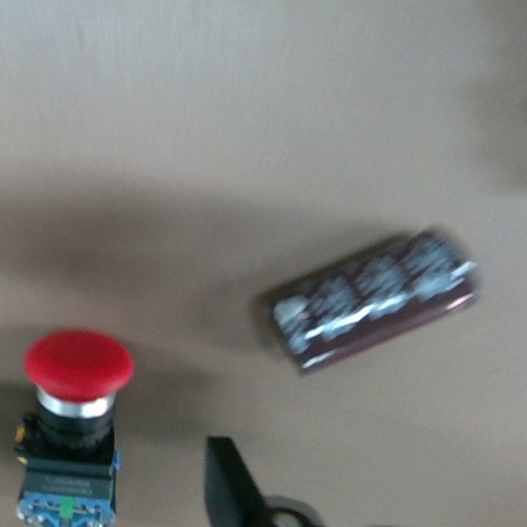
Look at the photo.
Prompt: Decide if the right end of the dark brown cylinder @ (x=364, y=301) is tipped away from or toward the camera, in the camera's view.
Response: away

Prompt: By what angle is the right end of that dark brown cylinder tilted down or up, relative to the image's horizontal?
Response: 24° up

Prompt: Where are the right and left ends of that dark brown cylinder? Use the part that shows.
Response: (x=470, y=254) and (x=271, y=341)

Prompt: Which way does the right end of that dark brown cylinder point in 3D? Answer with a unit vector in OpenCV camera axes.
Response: (0.90, -0.44, 0.07)

